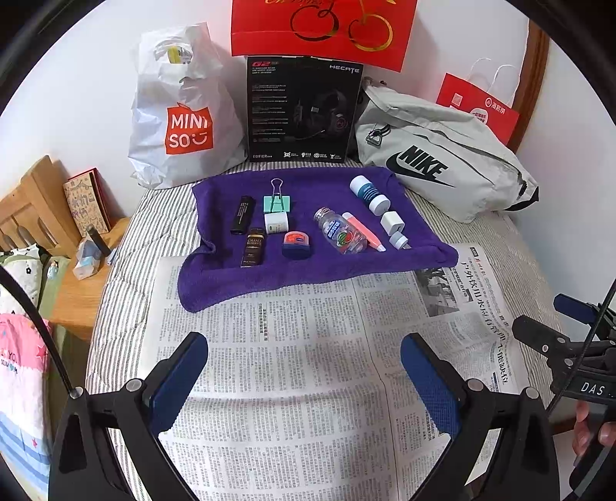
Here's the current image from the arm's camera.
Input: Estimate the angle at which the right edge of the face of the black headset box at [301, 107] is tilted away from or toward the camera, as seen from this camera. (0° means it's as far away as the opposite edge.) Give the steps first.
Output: Normal (right, down, forward): x=0.12, y=0.78, z=-0.62
Result: 6° away from the camera.
